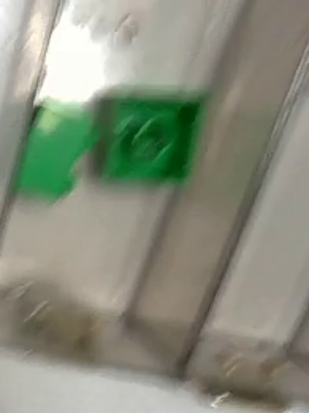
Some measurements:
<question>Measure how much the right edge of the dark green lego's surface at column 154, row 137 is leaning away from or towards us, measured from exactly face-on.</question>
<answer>away from us by 13°</answer>
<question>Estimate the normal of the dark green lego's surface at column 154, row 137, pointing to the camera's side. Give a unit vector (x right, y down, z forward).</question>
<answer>[0.23, 0.11, -0.97]</answer>
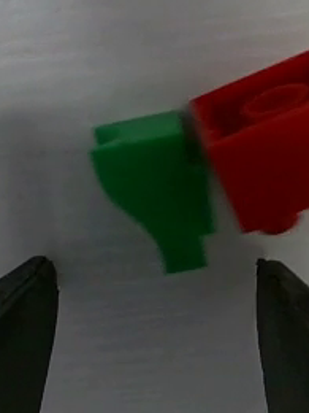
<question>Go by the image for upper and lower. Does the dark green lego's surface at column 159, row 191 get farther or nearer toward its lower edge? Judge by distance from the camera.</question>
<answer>farther</answer>
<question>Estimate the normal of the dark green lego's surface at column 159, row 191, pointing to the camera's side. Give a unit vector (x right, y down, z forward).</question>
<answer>[0.05, 0.45, -0.89]</answer>
